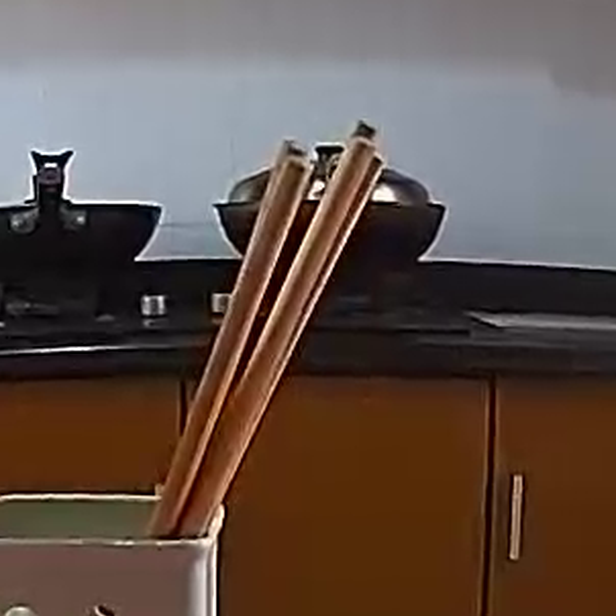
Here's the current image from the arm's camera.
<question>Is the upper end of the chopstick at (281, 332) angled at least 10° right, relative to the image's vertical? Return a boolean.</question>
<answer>true</answer>
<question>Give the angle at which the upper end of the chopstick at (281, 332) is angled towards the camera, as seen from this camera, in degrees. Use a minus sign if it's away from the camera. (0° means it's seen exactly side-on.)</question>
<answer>11</answer>
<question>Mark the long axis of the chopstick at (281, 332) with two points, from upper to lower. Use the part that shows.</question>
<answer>(379, 130) and (187, 538)</answer>
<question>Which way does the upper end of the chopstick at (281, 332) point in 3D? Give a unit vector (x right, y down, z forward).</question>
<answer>[0.42, -0.90, -0.15]</answer>
